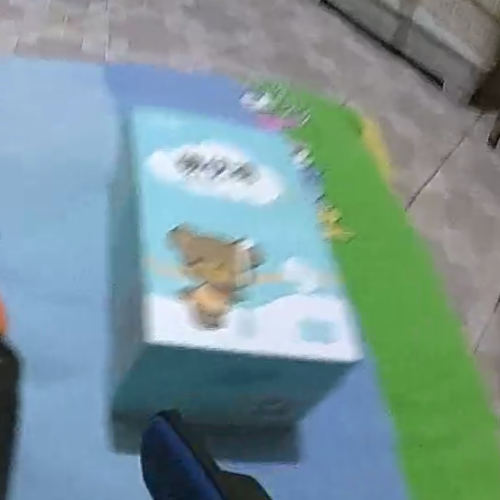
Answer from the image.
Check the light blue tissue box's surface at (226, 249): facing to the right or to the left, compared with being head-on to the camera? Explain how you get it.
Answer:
Normal (right, down, forward): x=0.38, y=-0.65, z=-0.66
Result: right
